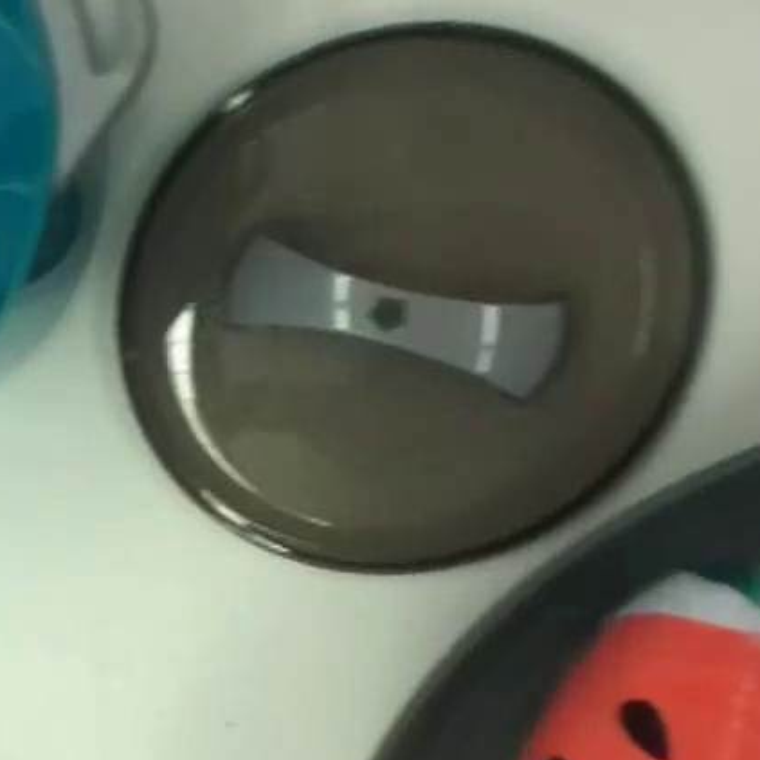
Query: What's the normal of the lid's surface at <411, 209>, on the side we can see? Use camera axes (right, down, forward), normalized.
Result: [-0.02, 0.05, -1.00]
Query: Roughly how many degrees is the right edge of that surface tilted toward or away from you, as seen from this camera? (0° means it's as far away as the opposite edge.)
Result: 0°.
